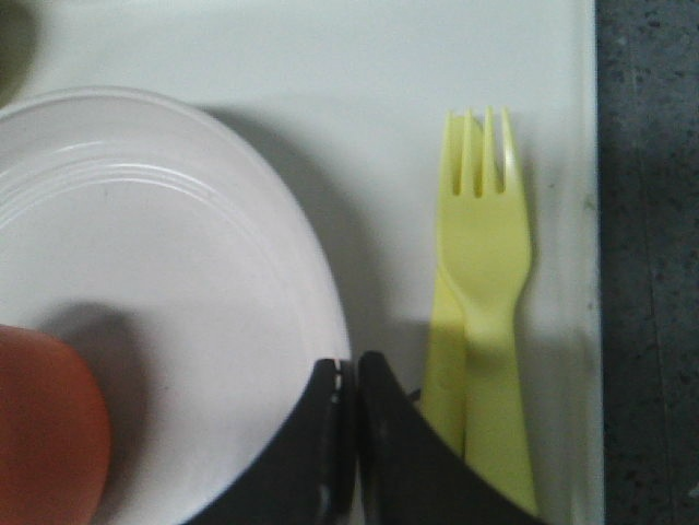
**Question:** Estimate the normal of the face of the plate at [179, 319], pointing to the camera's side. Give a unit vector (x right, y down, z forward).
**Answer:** [-0.31, -0.17, -0.94]

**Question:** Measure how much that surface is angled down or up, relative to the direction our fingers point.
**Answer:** 33° up

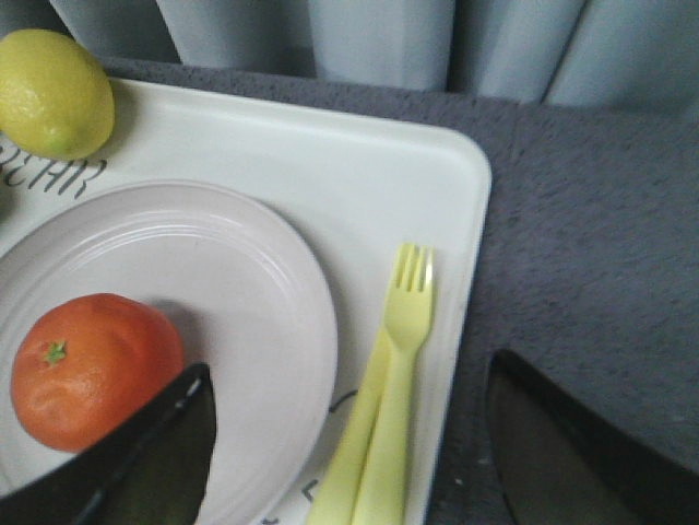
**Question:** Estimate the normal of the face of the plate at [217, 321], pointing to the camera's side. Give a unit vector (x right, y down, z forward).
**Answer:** [-0.11, -0.44, -0.89]

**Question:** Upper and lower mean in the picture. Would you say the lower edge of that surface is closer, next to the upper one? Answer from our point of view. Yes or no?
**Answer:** yes

